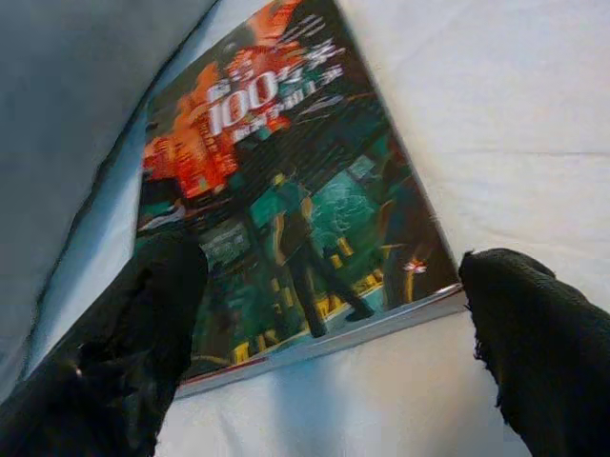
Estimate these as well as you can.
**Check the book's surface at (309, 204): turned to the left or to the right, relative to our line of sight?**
Left.

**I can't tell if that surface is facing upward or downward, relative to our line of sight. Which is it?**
Up.

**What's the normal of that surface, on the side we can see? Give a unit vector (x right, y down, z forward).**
x=-0.50, y=-0.40, z=-0.77

